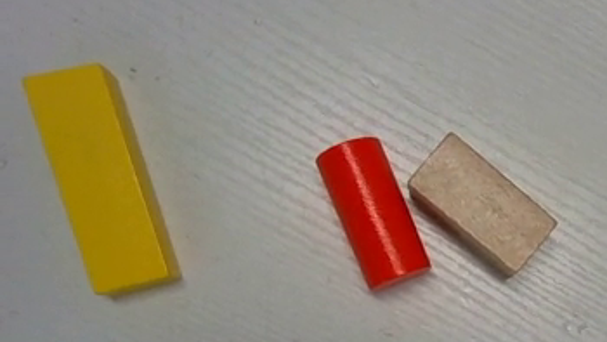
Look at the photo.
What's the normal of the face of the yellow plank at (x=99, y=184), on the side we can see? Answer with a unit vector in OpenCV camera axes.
x=-0.18, y=-0.22, z=-0.96
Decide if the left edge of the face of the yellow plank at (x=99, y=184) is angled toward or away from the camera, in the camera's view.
Away
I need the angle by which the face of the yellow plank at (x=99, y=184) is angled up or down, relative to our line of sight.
Up by 11 degrees
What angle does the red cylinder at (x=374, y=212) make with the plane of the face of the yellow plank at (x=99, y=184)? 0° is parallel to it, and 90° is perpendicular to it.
1 degree
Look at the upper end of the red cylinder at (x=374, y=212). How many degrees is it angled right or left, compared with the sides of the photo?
Left by 20 degrees
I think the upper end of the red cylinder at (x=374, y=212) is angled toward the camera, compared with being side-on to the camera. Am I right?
No
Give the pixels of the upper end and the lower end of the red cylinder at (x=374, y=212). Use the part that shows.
(x=348, y=140) and (x=399, y=281)
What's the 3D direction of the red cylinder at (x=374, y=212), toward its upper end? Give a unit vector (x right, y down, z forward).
x=-0.31, y=-0.92, z=0.24
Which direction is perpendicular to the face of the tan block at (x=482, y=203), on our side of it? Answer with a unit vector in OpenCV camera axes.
x=-0.17, y=-0.21, z=-0.96
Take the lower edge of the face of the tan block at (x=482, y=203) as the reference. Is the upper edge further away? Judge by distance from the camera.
Yes
